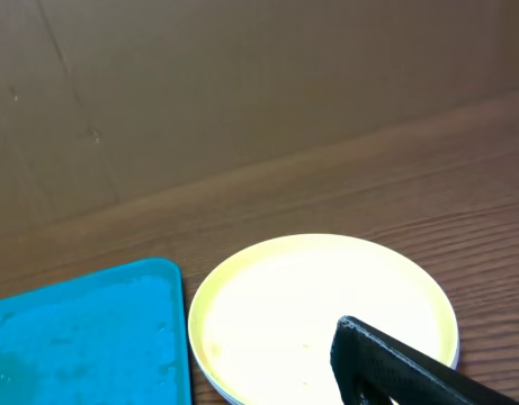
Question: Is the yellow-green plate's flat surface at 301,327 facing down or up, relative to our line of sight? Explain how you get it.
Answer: Normal (right, down, forward): [-0.19, -0.84, -0.51]
Result: up

